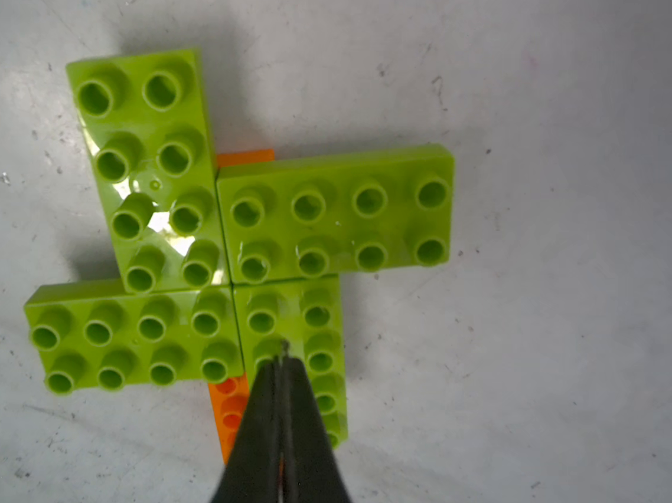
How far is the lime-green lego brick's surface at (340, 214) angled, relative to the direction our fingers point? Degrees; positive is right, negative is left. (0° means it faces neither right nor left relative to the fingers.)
1
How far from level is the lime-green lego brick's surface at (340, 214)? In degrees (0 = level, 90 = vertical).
2 degrees
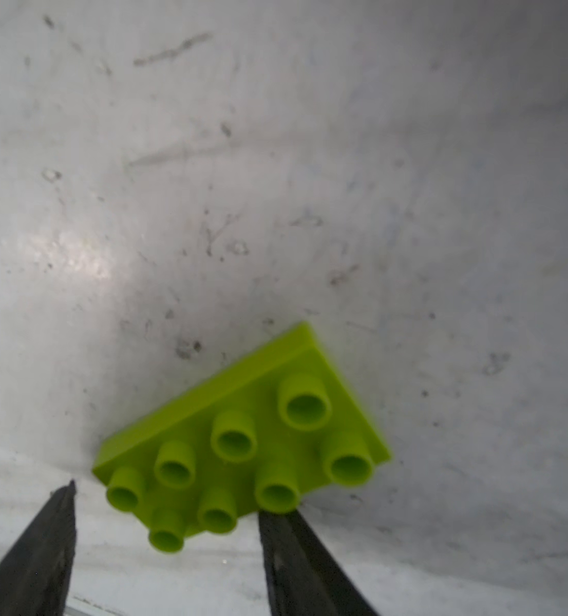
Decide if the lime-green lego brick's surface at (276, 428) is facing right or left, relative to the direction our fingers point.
Left
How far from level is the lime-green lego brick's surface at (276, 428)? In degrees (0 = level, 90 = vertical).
3 degrees
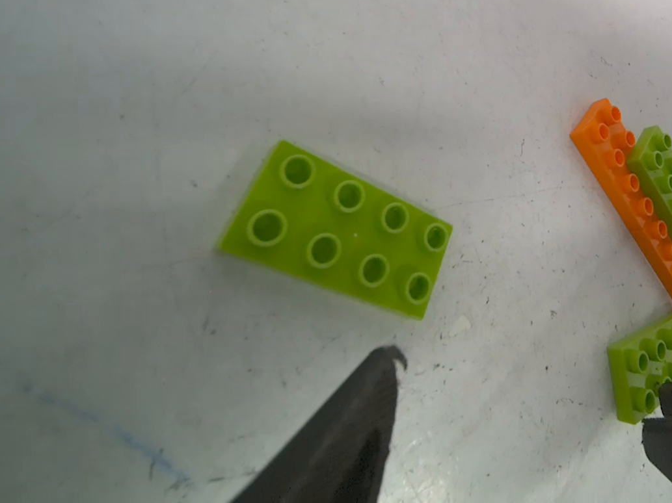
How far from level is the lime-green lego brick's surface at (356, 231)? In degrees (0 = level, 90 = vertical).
2 degrees
